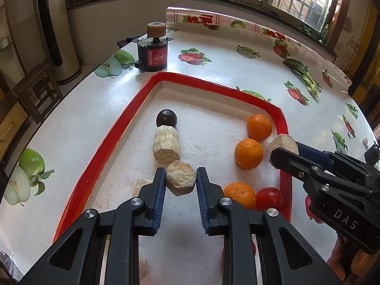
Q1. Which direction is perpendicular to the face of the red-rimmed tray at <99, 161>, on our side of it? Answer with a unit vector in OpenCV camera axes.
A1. (0.96, 0.17, -0.23)

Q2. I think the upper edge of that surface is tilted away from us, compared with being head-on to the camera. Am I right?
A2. no

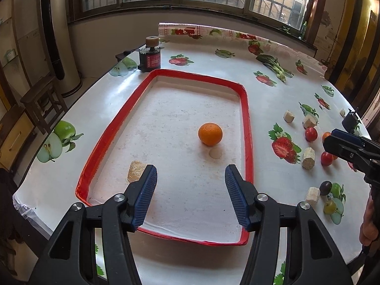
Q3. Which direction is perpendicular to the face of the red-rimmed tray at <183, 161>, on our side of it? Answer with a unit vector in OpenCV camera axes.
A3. (0.10, -0.59, -0.81)

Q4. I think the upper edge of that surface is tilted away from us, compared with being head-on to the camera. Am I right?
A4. yes

